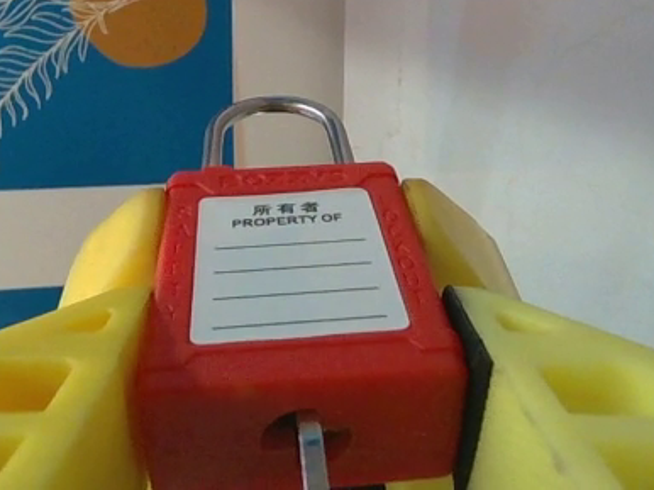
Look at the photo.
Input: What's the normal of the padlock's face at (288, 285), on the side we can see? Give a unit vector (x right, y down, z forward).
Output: [0.02, -0.74, -0.67]
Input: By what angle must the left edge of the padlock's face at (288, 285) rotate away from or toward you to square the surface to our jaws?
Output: 0 degrees.
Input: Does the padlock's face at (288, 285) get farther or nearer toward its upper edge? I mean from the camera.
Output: Farther.
